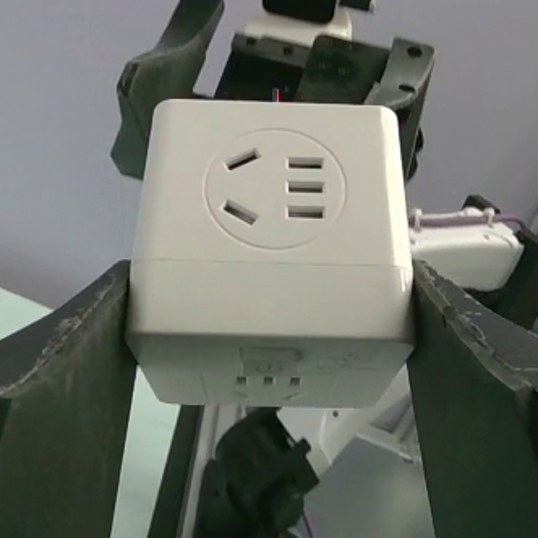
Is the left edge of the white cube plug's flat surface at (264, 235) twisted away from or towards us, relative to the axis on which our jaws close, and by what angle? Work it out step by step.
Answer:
Normal (right, down, forward): (0.06, -0.39, -0.92)
Line between the fingertips: (1.00, -0.01, -0.02)
Result: towards by 5 degrees
